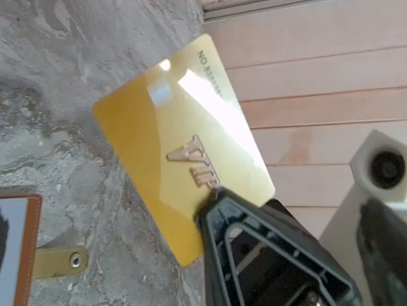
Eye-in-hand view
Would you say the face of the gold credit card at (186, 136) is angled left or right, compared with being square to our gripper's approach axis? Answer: right
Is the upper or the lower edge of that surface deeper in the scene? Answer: lower
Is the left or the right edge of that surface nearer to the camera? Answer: left
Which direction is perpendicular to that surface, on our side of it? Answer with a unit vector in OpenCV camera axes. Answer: (0.38, 0.43, -0.82)
